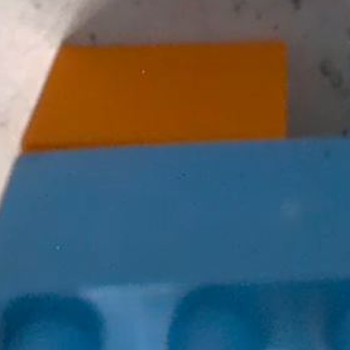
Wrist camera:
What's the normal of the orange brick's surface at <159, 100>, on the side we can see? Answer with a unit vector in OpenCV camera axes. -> (-0.04, -0.78, -0.63)
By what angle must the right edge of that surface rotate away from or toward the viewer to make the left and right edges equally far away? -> Turn it away from the viewer by 5 degrees
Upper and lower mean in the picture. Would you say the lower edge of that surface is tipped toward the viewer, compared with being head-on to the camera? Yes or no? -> Yes
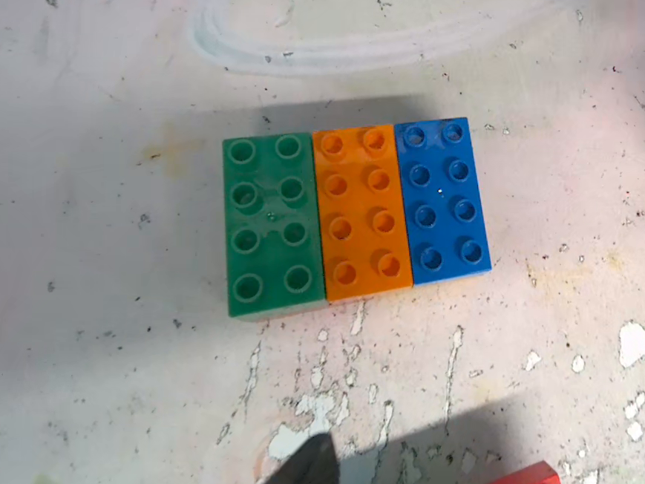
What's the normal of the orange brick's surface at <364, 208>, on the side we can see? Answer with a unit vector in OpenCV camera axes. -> (-0.11, -0.15, -0.98)
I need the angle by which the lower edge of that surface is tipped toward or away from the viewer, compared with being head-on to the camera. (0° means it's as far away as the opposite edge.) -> Toward by 12 degrees
